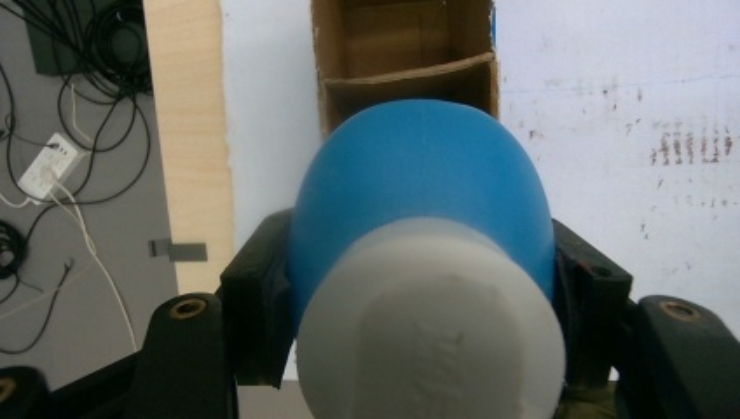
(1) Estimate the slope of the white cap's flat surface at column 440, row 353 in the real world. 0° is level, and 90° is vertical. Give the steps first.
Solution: Normal (right, down, forward): x=-0.07, y=-0.01, z=-1.00
Up: x=-0.09, y=0.14, z=-0.99
Result: 9 degrees
